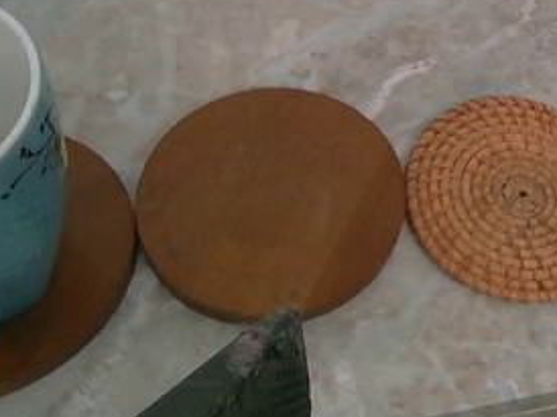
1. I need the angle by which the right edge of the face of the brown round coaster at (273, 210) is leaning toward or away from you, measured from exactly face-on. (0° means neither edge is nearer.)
0°.
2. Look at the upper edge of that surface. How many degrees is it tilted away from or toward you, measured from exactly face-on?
29° away.
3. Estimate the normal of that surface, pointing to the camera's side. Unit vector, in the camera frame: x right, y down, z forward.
[0.00, -0.48, -0.88]
